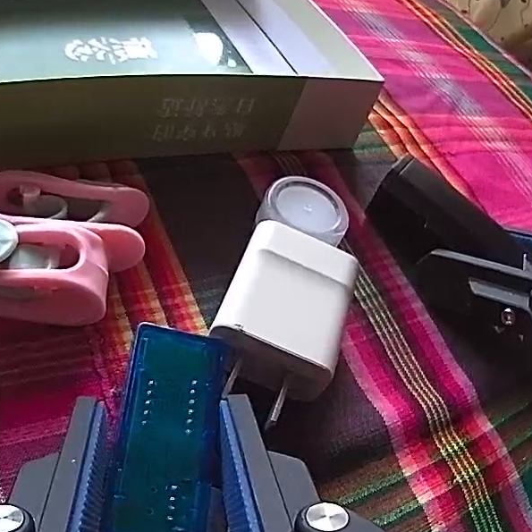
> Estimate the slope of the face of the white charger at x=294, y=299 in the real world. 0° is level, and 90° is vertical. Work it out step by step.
Normal (right, down, forward): [0.27, -0.59, -0.76]
Up: [0.30, -0.61, -0.73]
Result: 3 degrees
